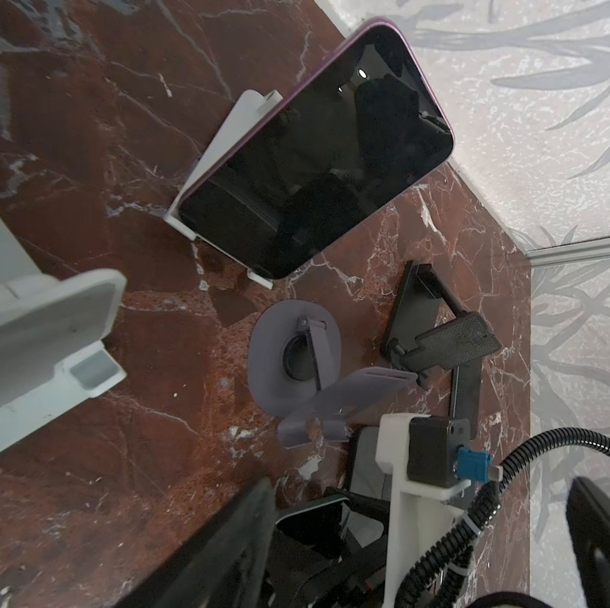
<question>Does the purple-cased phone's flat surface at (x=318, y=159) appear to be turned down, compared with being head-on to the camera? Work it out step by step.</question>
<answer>Normal (right, down, forward): [-0.02, 0.75, -0.66]
Result: Yes</answer>
